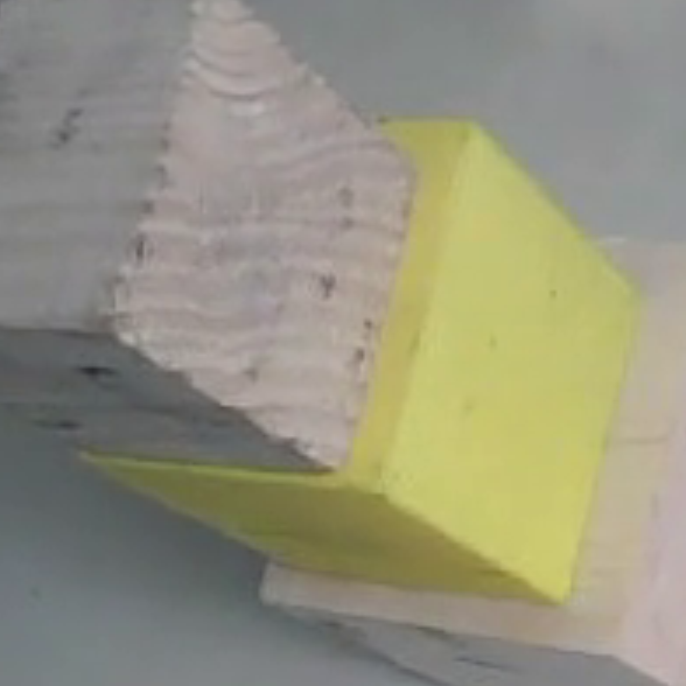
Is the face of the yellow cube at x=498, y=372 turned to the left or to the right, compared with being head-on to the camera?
to the right
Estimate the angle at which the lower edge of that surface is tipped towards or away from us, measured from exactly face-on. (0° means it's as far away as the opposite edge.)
away from us by 5°
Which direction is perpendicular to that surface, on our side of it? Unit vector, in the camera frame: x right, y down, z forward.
x=0.77, y=0.03, z=-0.63
